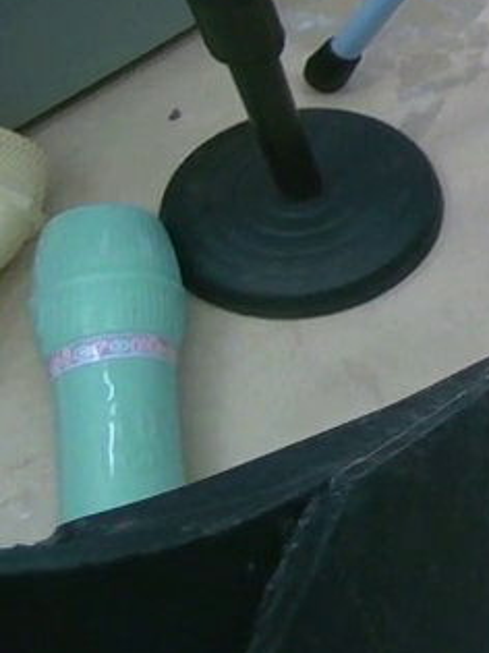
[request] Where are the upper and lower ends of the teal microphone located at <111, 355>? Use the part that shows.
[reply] <99, 205> and <124, 508>
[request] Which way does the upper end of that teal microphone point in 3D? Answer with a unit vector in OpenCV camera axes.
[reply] (-0.14, -0.90, 0.42)
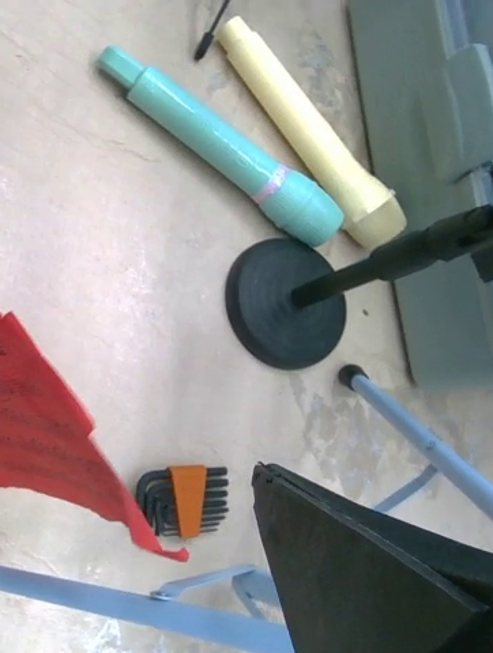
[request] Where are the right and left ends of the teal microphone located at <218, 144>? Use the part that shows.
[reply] <333, 235> and <102, 53>
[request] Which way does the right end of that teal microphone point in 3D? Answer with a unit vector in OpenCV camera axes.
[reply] (0.76, 0.60, 0.26)
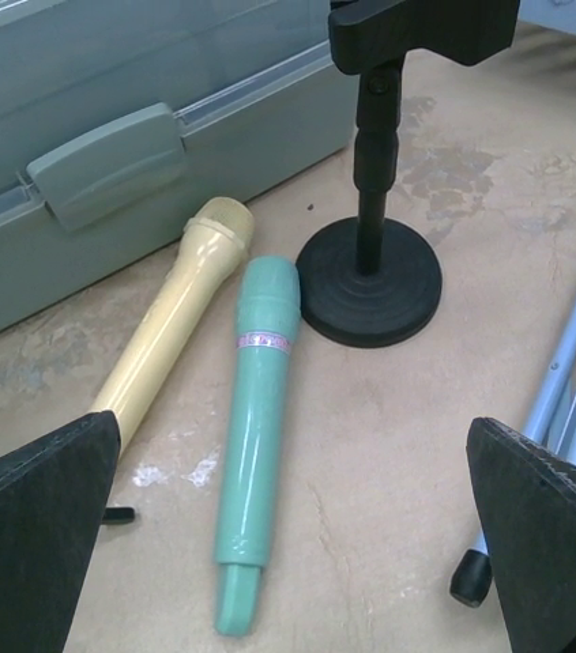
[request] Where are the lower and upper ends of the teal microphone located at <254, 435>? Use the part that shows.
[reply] <231, 636> and <276, 256>
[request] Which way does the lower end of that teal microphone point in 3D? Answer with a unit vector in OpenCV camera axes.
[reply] (-0.09, 0.90, -0.42)
